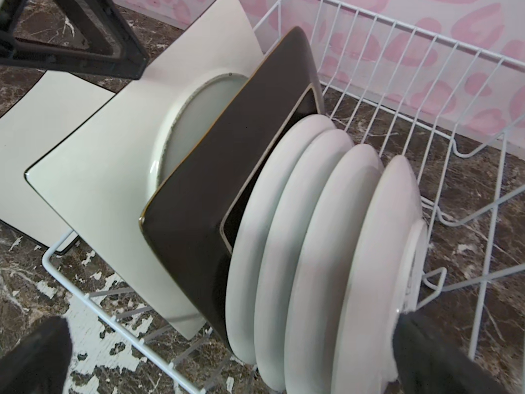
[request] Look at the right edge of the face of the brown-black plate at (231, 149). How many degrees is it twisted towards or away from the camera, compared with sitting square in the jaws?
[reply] away from the camera by 33°
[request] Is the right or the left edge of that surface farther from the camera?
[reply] the right edge
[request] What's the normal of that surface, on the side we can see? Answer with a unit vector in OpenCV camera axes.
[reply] x=0.63, y=-0.04, z=-0.78
